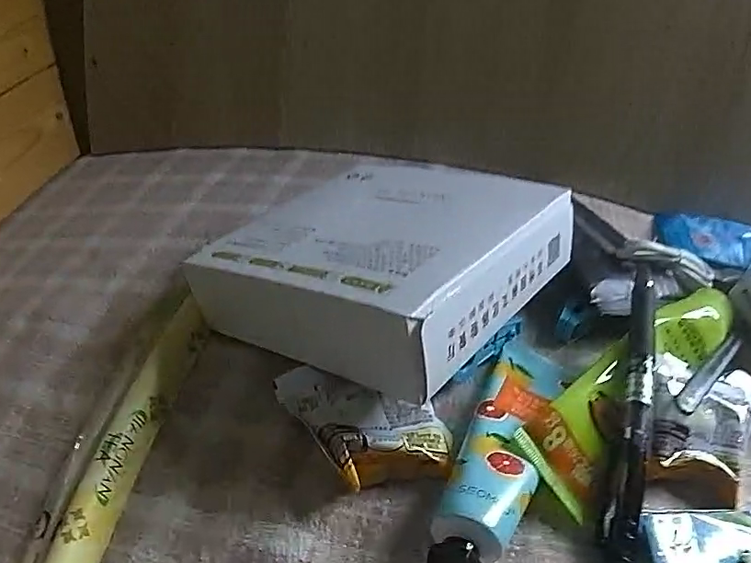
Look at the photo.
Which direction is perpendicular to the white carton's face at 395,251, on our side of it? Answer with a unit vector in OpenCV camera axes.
(-0.16, -0.87, -0.47)
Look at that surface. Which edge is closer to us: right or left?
Right.
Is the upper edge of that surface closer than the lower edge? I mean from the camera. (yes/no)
No.
